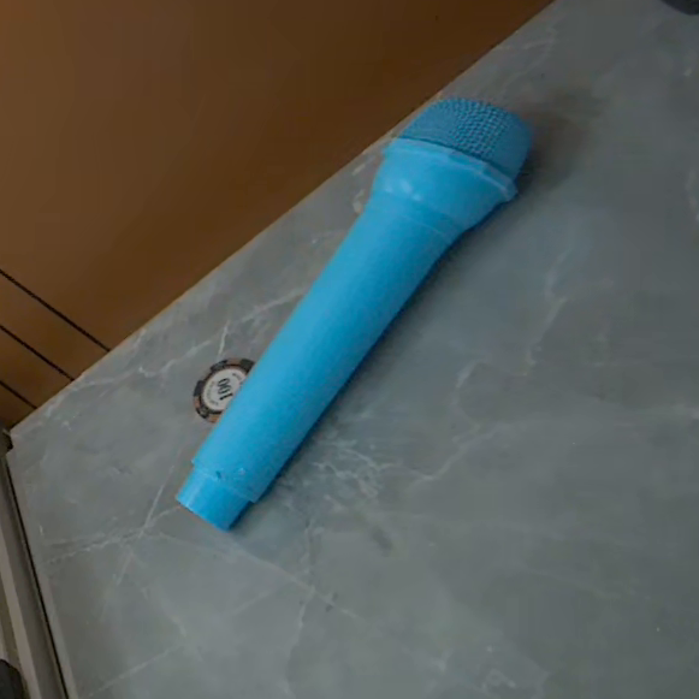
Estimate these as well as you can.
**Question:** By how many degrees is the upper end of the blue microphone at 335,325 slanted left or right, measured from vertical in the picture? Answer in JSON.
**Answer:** {"direction": "right", "degrees": 36}

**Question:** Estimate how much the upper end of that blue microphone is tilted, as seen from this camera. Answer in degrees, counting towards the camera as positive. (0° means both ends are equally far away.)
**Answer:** -8

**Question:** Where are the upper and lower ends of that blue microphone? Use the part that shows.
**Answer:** 496,106 and 196,514

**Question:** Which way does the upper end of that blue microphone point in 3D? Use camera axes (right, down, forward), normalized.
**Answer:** (0.52, -0.84, 0.12)

